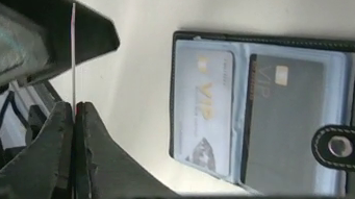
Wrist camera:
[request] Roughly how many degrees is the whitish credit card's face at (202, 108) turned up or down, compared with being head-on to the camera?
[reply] Down by 9°
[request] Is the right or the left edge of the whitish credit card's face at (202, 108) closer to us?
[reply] The right edge
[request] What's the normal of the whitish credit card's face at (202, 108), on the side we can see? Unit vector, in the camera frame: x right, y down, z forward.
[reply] [-0.76, 0.09, -0.64]
